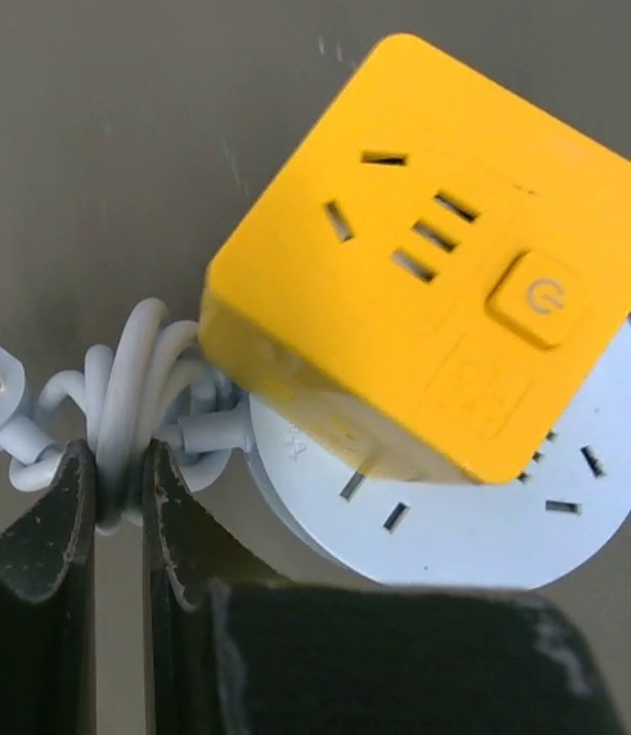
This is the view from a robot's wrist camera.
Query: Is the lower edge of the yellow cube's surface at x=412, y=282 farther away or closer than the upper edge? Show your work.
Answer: Normal (right, down, forward): [0.13, -0.11, -0.99]
Result: Closer
